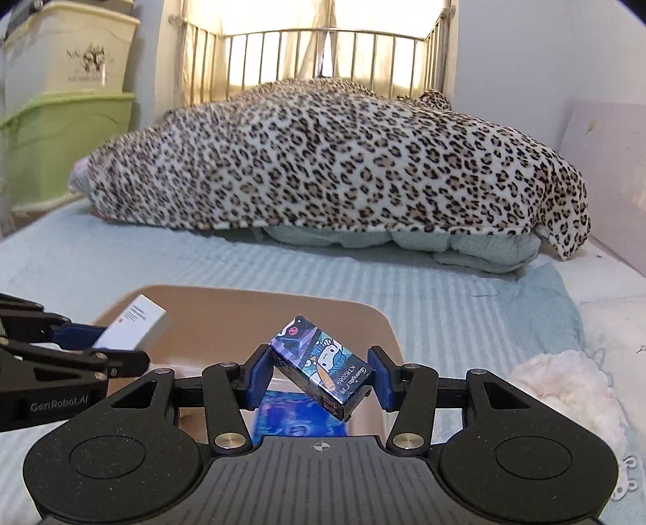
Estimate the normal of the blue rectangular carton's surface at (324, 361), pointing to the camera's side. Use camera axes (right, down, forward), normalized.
[-0.04, -0.68, -0.73]
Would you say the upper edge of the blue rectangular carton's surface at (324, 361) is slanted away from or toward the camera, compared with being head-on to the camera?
away from the camera
